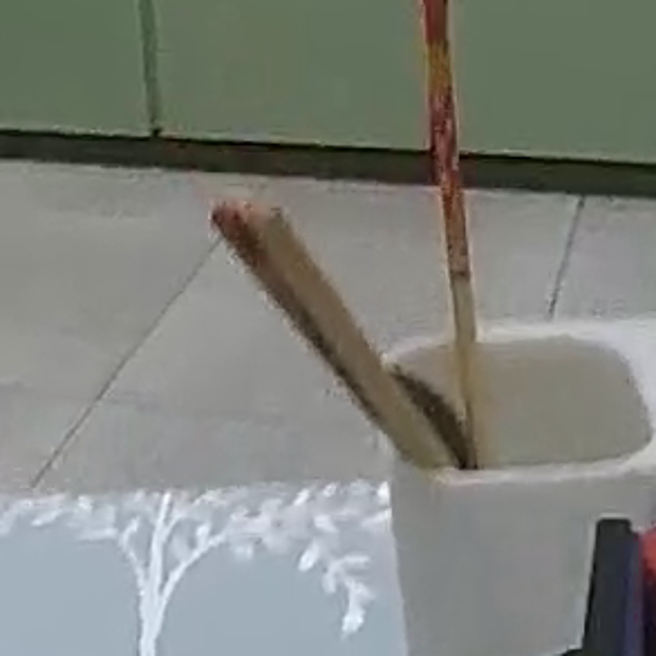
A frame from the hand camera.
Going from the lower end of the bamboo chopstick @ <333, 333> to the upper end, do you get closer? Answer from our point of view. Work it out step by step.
Ends: upper <229, 193>; lower <441, 471>
Axis, lower to upper (right, down, forward): [-0.45, -0.59, -0.67]
Result: yep
